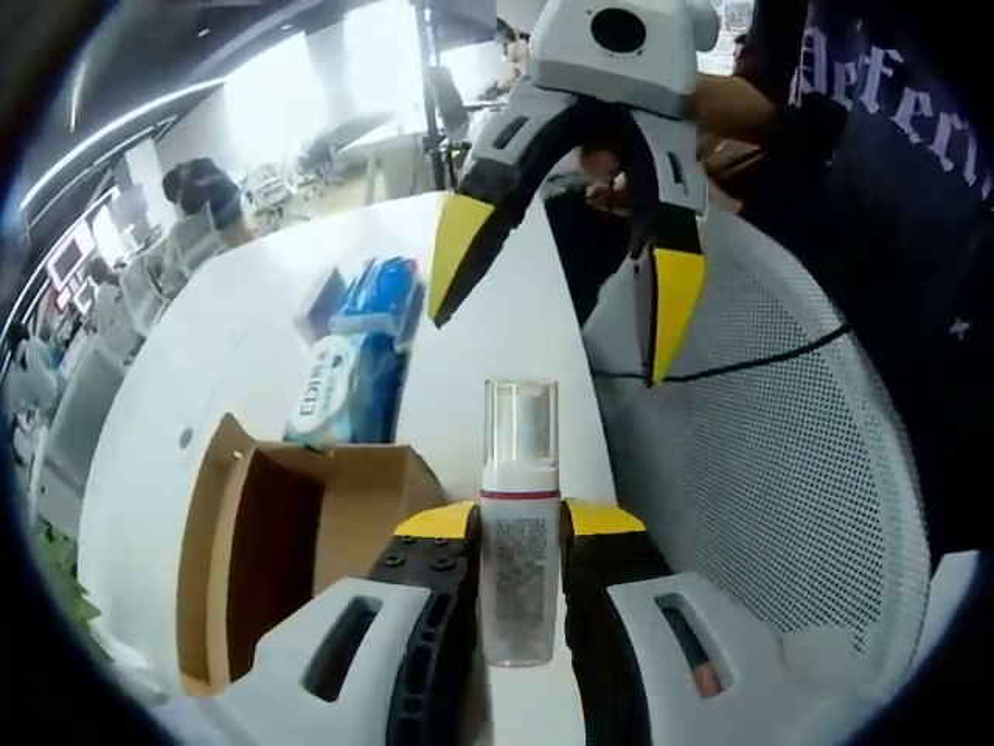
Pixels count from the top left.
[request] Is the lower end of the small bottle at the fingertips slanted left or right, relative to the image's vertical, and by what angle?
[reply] left by 2°
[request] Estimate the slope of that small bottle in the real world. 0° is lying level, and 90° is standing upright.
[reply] 23°
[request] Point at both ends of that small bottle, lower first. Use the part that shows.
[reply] [514, 666] and [526, 381]
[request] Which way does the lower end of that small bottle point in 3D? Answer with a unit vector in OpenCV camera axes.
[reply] [-0.05, 0.96, -0.27]
